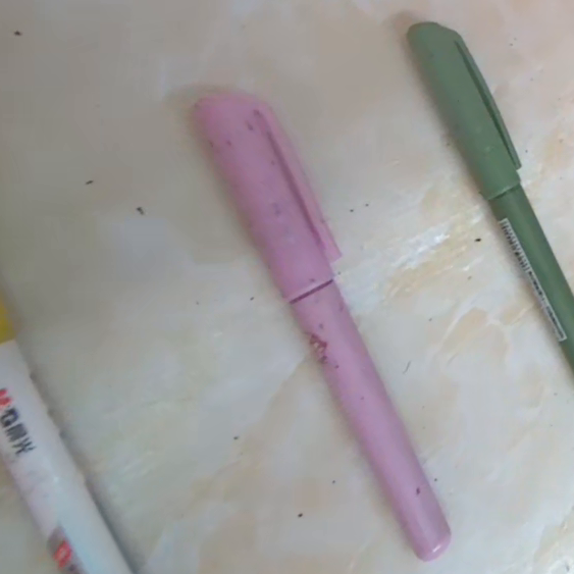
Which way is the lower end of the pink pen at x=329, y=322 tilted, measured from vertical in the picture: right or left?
right
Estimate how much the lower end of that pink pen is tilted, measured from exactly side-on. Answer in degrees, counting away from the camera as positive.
5
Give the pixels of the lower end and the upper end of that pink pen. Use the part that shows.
x=437, y=555 and x=222, y=91
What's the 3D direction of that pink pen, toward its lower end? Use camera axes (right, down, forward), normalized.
(0.43, 0.90, 0.02)
